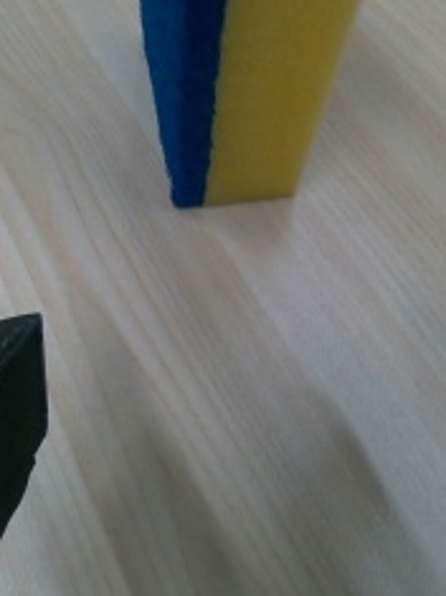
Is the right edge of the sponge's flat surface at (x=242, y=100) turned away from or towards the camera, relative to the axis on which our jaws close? Away.
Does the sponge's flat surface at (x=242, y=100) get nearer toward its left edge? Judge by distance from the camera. Yes.
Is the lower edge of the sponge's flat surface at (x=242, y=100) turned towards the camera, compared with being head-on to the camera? No.
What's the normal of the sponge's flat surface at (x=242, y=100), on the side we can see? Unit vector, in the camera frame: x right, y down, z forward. [0.16, 0.90, -0.40]
